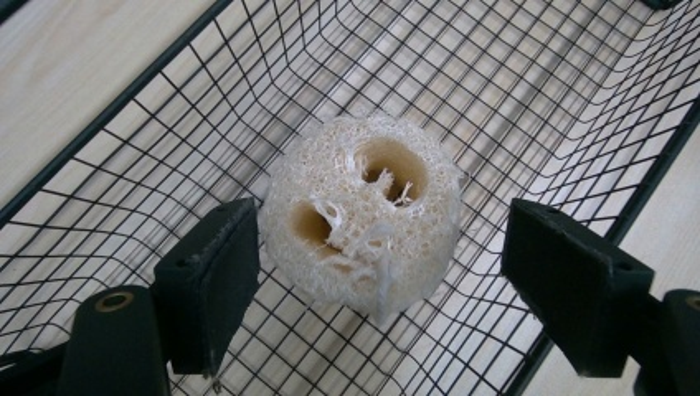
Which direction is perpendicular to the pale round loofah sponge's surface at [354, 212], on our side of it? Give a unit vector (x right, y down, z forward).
x=-0.08, y=-0.26, z=-0.96
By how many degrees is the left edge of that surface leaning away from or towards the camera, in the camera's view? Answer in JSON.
{"direction": "away", "degrees": 4}
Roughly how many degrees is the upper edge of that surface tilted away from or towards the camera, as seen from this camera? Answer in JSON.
{"direction": "away", "degrees": 13}
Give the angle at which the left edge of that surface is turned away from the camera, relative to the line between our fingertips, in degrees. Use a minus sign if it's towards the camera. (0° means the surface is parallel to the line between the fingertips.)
5
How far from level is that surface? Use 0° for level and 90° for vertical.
9 degrees
